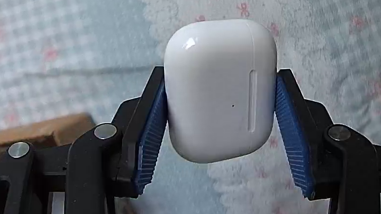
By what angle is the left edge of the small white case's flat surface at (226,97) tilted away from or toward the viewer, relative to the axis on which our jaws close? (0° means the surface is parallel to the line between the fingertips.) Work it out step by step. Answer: Normal (right, down, forward): (0.06, 0.35, -0.93)
Line between the fingertips: (1.00, 0.02, -0.09)
Result: 9° toward the viewer
